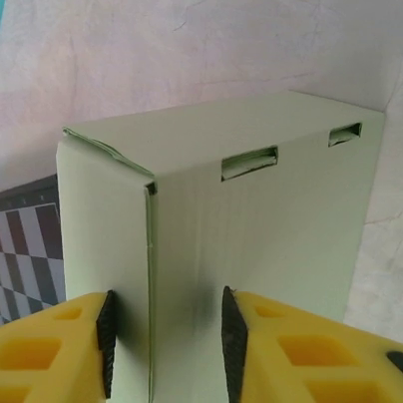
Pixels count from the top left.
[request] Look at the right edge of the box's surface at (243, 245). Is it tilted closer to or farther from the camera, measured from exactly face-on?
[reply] Farther
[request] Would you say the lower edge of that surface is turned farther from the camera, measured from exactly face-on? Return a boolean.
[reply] True
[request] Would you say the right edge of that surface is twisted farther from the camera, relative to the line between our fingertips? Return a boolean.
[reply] True
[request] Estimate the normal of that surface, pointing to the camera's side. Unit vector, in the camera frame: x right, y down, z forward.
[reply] x=0.70, y=0.33, z=-0.63
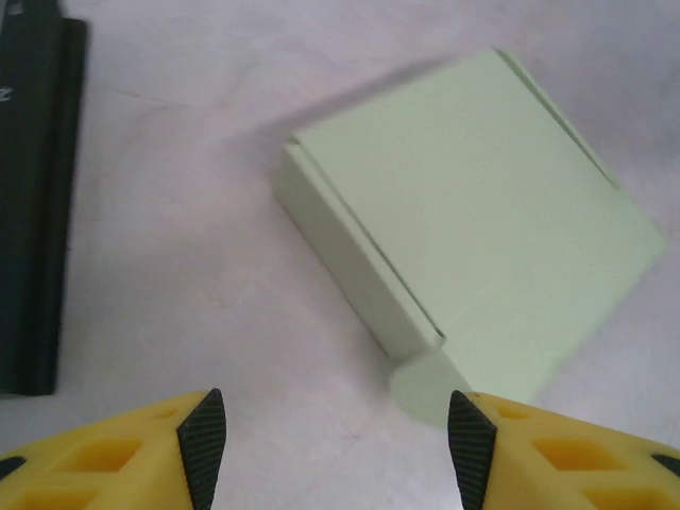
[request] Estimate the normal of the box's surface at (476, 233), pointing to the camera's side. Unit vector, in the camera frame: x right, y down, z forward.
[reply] x=0.28, y=-0.33, z=-0.90
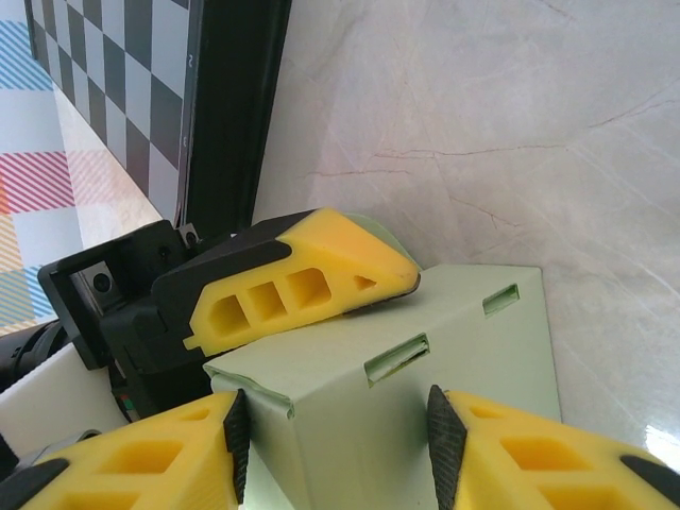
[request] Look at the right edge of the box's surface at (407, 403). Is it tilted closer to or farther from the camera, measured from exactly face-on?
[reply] Farther
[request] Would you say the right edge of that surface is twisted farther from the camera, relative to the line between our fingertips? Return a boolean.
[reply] True
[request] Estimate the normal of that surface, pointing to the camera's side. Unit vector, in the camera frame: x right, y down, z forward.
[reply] x=0.62, y=-0.03, z=-0.78
